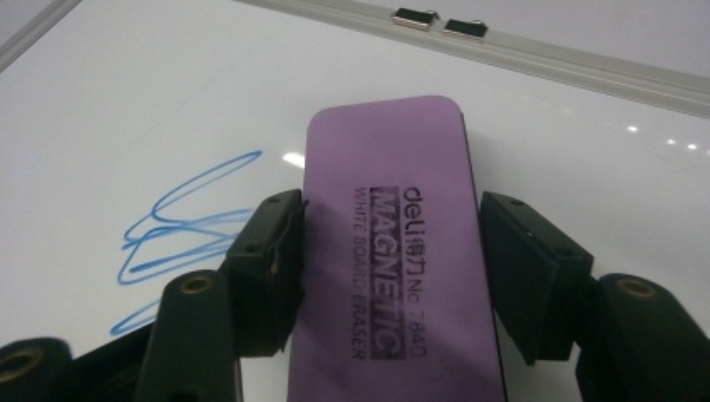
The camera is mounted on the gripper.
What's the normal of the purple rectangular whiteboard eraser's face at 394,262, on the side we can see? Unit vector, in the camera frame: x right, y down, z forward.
x=-0.16, y=-0.39, z=-0.91

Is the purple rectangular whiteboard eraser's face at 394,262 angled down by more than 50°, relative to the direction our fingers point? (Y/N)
N

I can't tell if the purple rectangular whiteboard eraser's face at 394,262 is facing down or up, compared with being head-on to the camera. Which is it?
up

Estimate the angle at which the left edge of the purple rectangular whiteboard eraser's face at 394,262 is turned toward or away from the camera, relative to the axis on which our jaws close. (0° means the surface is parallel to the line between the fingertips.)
10° away from the camera

